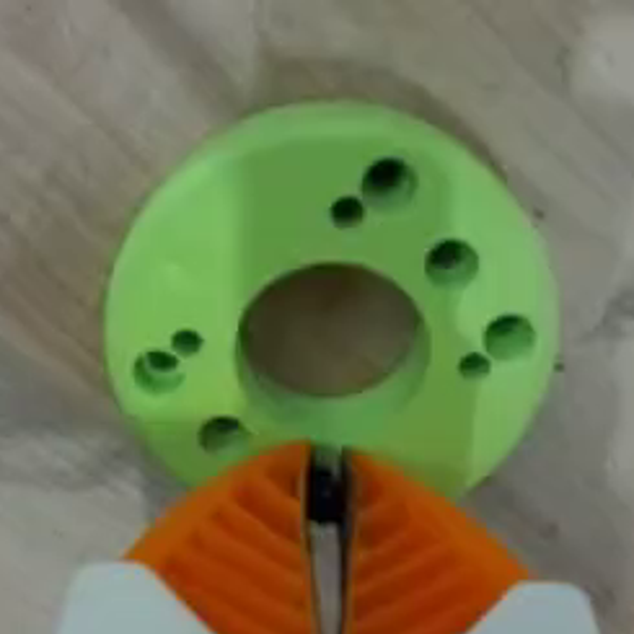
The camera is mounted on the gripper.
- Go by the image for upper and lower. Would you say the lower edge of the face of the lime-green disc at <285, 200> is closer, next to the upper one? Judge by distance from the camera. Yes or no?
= No.
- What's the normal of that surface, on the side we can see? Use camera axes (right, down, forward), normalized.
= [0.02, 0.38, -0.93]
